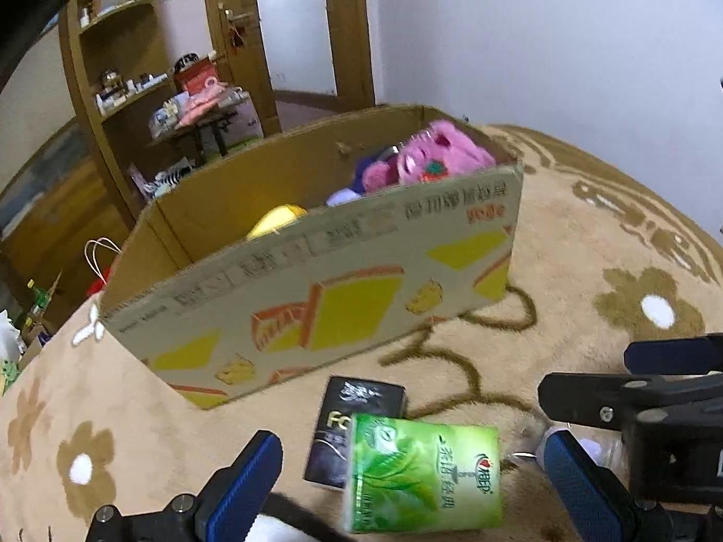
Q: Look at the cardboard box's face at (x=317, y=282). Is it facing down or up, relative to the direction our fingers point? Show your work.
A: Normal (right, down, forward): (0.27, 0.64, -0.72)
Fingers: (0.15, -0.05, 0.99)
Result: down
